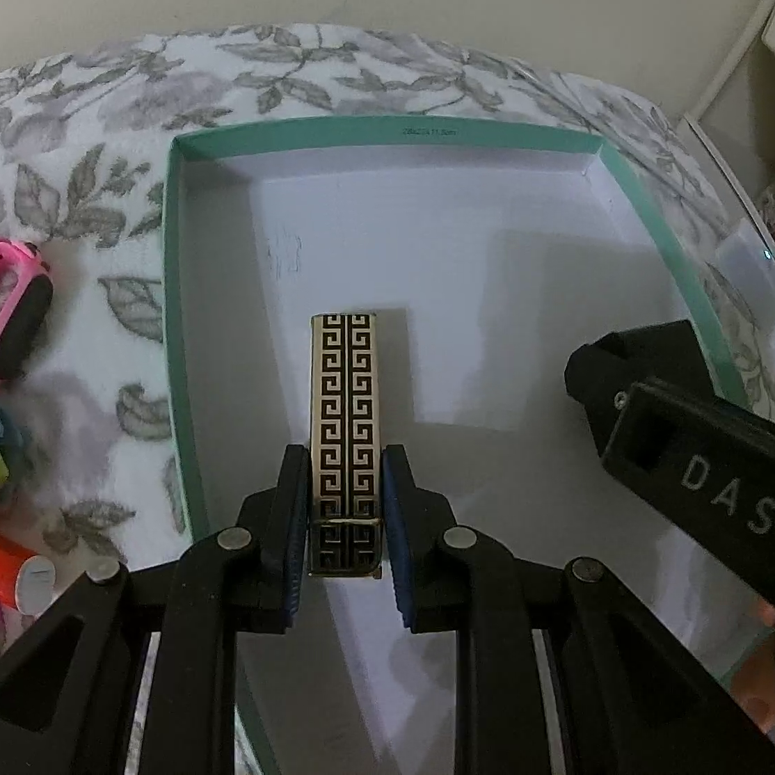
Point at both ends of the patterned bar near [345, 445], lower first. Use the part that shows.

[344, 576] and [346, 314]

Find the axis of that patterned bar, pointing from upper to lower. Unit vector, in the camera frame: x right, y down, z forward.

x=0.03, y=0.94, z=-0.33

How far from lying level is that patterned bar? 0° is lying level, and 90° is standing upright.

0 degrees

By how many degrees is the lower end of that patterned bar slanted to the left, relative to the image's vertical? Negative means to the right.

0

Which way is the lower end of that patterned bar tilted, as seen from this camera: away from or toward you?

Toward

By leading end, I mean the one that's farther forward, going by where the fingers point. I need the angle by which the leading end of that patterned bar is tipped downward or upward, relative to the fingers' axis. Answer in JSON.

{"direction": "up", "degrees": 50}

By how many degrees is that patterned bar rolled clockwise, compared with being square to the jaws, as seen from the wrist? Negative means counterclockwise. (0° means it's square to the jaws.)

1

